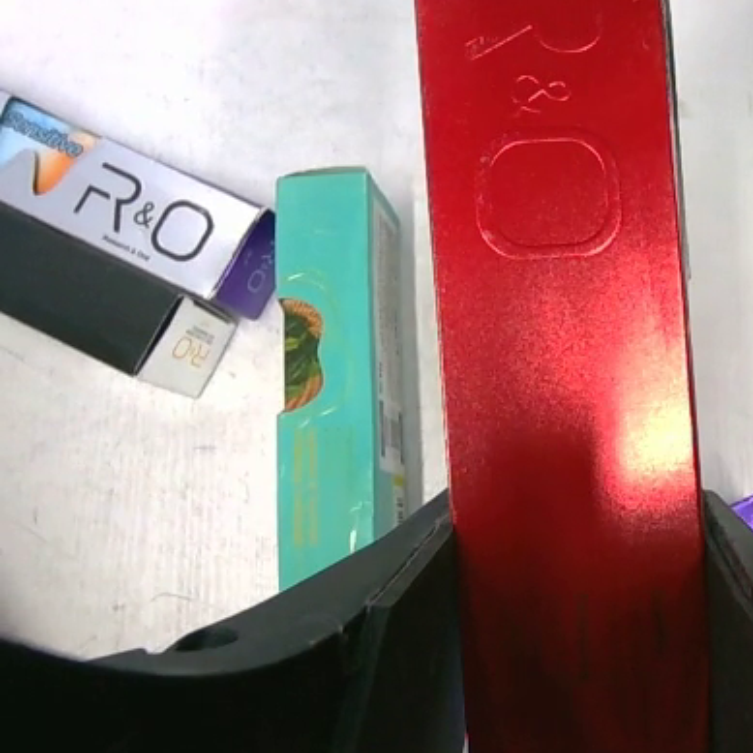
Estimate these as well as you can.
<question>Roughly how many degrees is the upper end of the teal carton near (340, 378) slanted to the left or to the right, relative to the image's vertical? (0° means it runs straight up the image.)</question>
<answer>1° to the left.</answer>
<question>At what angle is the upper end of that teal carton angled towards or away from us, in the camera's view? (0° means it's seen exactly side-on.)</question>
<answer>15° away from us.</answer>
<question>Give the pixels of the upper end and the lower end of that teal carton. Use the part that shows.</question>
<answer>(339, 167) and (343, 585)</answer>
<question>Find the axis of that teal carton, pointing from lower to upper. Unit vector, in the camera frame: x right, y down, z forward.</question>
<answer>(-0.01, -0.97, 0.25)</answer>
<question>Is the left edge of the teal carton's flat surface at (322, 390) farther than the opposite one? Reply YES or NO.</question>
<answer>YES</answer>
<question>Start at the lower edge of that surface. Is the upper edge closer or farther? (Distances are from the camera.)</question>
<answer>Farther.</answer>
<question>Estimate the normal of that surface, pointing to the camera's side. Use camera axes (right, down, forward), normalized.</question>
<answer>(-0.27, -0.22, -0.94)</answer>
